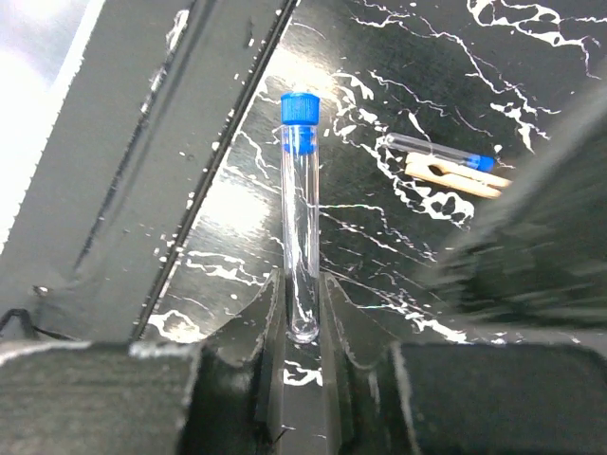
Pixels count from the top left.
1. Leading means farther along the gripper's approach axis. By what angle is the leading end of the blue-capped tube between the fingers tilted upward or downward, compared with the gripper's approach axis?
48° upward
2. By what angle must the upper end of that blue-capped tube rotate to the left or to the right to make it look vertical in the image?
turn it 1° to the right
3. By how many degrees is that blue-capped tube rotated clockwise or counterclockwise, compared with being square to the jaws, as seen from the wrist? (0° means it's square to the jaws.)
0°
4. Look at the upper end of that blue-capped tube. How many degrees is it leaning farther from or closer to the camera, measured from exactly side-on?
6° closer to the camera
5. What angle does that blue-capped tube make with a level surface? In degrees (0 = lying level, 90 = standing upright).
2°
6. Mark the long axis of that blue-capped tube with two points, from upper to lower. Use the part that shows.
column 299, row 93 and column 303, row 342
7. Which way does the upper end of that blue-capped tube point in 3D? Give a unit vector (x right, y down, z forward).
x=-0.02, y=-0.99, z=-0.12
